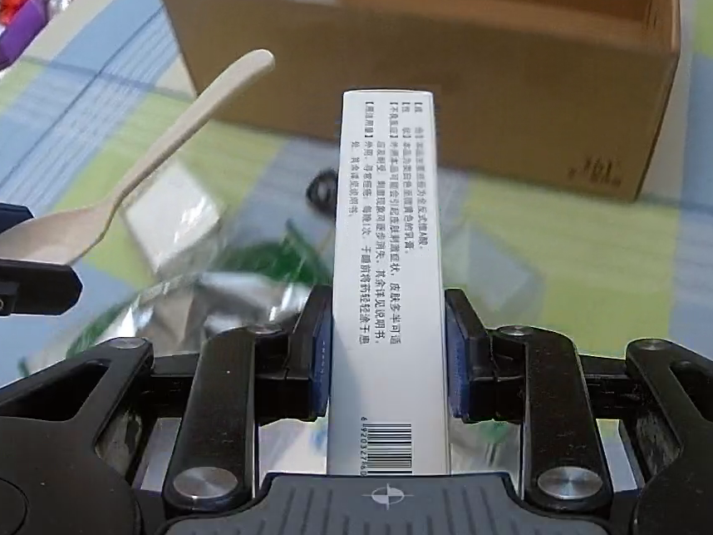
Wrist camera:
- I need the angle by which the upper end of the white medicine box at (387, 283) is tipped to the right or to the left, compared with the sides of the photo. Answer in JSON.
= {"direction": "right", "degrees": 2}
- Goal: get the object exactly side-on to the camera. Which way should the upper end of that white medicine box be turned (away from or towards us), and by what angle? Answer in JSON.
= {"turn": "towards", "degrees": 25}
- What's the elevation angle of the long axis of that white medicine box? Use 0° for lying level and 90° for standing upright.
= 7 deg
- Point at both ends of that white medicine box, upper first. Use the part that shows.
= (392, 90) and (381, 475)
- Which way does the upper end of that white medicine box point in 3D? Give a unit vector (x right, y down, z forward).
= (0.05, -0.92, 0.40)
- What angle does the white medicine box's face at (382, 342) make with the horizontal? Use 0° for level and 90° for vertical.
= 9 deg
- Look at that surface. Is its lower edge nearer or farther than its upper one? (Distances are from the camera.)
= Nearer
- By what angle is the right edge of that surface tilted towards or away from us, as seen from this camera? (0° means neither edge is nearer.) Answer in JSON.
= {"direction": "towards", "degrees": 2}
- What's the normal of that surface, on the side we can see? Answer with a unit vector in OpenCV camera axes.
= (-0.07, -0.39, -0.92)
